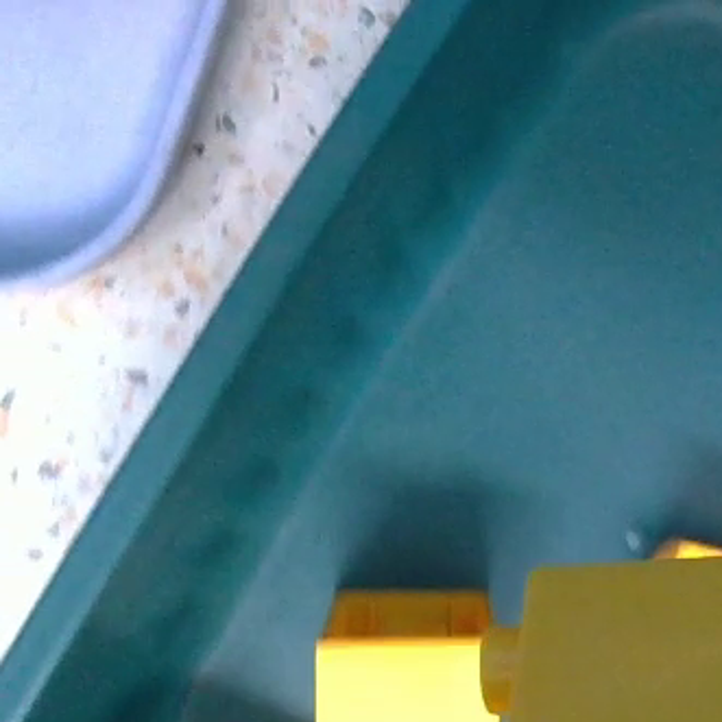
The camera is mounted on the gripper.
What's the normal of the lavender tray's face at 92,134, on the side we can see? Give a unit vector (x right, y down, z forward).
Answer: (-0.07, 0.04, -1.00)
